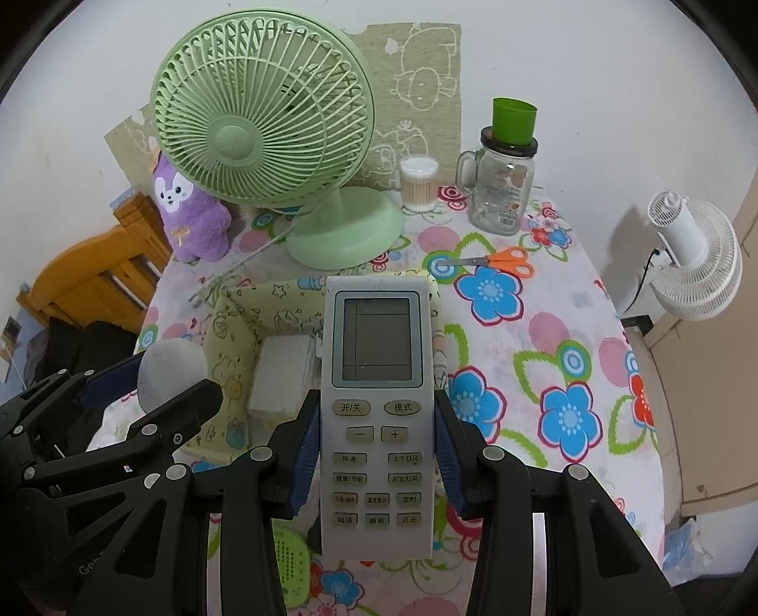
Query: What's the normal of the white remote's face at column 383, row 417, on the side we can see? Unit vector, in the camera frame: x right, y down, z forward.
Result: (-0.01, -0.36, -0.93)
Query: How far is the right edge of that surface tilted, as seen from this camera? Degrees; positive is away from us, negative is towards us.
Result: 0
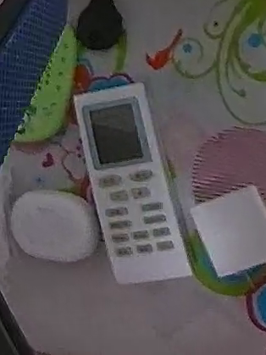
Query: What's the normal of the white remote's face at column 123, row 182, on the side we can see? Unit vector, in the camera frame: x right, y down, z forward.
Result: (-0.27, 0.03, -0.96)
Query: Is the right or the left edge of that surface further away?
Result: Left.
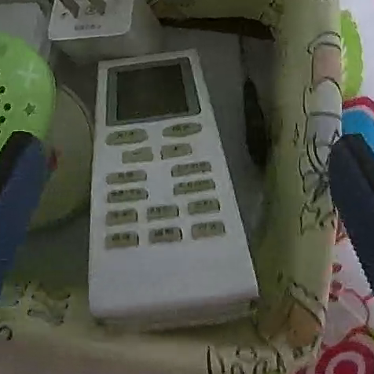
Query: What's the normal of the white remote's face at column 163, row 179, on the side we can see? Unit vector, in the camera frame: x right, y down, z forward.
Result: (-0.09, -0.67, -0.74)
